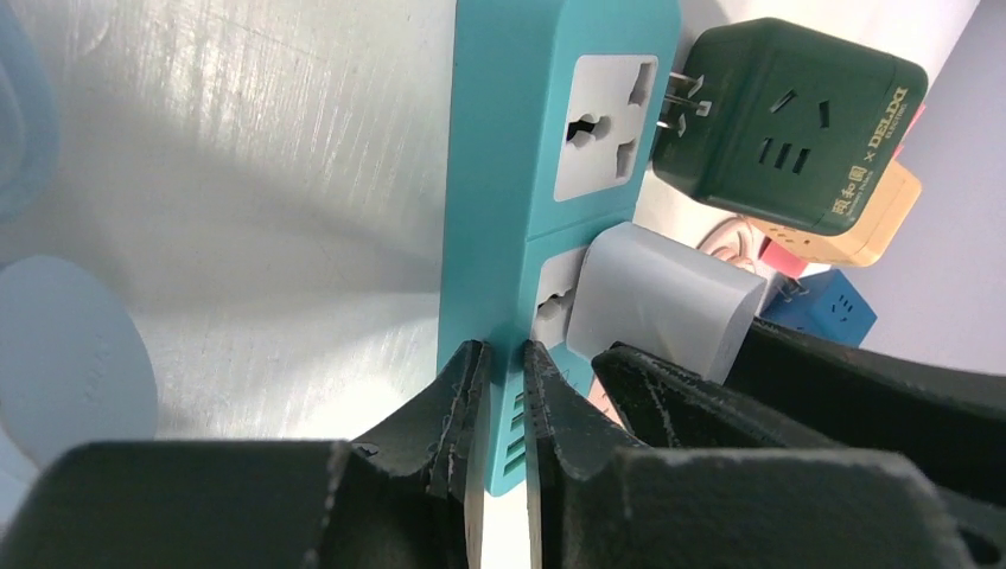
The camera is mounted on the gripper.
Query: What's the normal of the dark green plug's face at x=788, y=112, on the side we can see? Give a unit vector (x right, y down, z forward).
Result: x=0.03, y=0.35, z=-0.94
